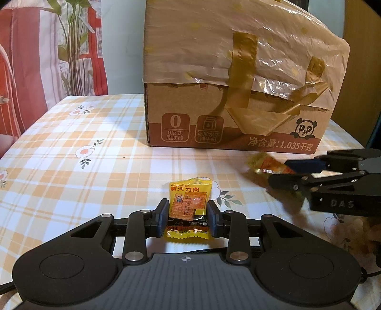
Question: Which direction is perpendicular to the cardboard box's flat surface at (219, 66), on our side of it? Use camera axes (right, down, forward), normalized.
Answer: [0.05, 0.62, -0.79]

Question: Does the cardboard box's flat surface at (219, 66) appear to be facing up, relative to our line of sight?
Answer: No.

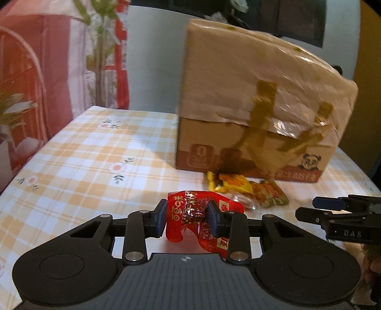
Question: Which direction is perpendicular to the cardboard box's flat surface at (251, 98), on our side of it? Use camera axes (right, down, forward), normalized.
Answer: [-0.05, 0.55, -0.83]

